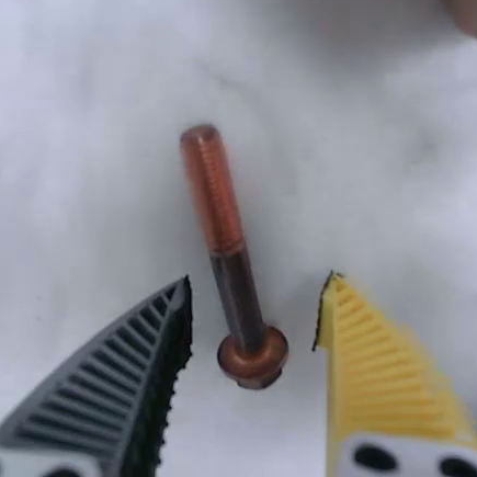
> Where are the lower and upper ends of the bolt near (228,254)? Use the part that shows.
(261,388) and (196,125)
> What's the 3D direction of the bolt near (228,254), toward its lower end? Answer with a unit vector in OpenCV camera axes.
x=0.20, y=0.86, z=0.46
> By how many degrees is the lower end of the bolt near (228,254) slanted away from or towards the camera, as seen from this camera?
away by 31 deg
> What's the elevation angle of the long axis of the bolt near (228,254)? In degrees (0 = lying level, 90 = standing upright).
6 deg
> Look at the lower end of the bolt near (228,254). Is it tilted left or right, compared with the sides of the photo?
right
